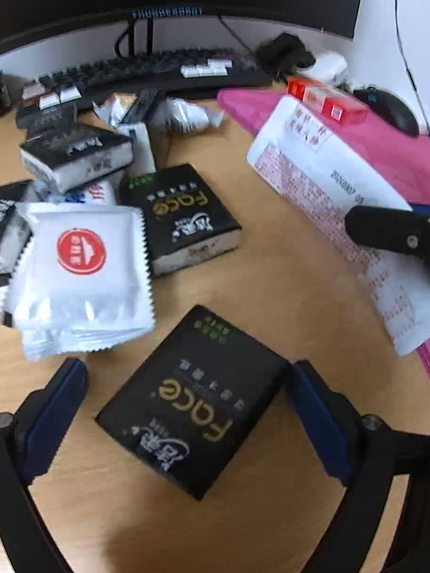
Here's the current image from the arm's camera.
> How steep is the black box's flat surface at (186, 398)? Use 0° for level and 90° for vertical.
3 degrees
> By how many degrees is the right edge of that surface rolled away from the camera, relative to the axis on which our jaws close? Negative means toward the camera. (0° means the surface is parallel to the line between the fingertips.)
0
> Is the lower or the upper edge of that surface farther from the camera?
upper
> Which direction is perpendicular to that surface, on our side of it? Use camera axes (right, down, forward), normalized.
(0.11, -0.55, -0.83)
